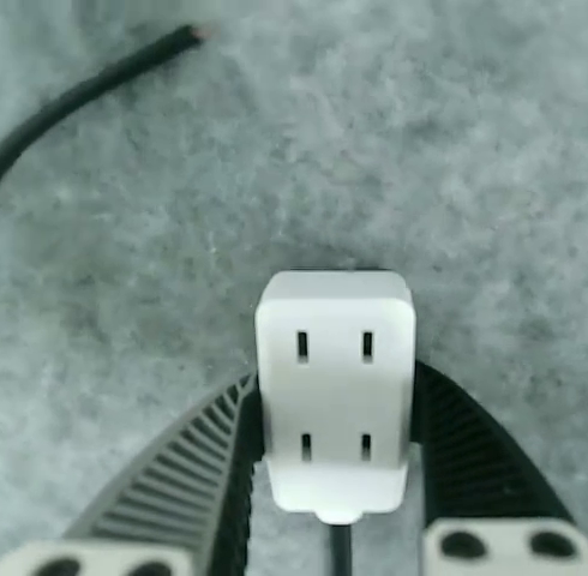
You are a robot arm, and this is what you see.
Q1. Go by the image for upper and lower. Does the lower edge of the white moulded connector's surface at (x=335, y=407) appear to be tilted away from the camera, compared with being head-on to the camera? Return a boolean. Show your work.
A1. Normal (right, down, forward): (-0.15, 0.34, -0.93)
Result: true

